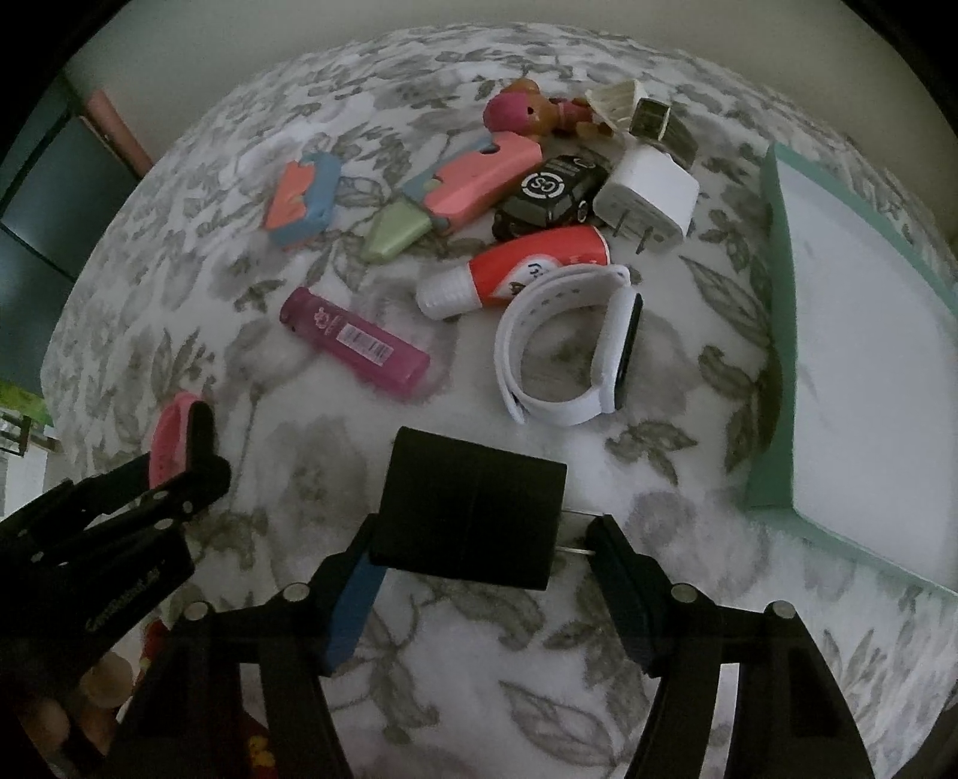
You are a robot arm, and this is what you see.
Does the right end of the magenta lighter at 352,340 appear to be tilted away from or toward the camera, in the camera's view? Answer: Toward.
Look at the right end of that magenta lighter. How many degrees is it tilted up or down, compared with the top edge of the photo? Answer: 31 degrees down.
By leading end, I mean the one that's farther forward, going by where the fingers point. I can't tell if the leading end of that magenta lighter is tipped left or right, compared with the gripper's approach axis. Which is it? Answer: Left.
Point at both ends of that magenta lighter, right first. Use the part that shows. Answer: 419,380 and 285,300
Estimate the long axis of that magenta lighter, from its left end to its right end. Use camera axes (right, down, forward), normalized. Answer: x=0.83, y=0.48, z=-0.27
